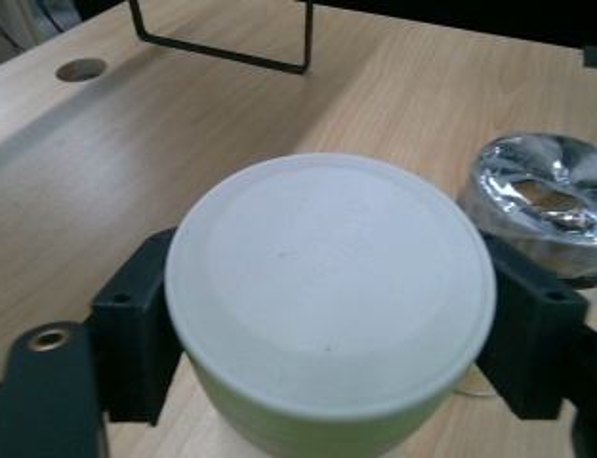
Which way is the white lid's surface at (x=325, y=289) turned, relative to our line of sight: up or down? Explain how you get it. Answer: Normal (right, down, forward): (0.03, -0.64, -0.77)
Result: up
